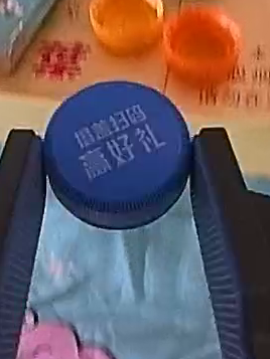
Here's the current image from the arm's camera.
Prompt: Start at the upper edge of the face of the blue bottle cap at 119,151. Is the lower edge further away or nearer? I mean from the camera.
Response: nearer

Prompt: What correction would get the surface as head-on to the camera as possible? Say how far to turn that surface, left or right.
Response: turn it 1° right

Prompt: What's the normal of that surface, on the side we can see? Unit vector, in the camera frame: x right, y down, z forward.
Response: x=0.00, y=-0.29, z=-0.96

